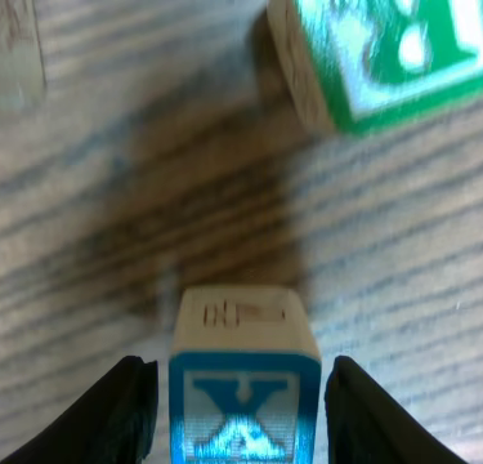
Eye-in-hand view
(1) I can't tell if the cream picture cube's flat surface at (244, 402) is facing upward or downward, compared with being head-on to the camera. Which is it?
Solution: down
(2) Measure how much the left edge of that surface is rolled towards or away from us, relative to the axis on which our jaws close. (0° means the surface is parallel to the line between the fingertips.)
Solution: 0 deg
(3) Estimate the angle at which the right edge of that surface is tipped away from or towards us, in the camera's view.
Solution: away by 2 deg
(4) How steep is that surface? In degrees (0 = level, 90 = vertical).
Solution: 7 deg
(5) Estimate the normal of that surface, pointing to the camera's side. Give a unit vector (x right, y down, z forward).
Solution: x=0.03, y=0.18, z=-0.98
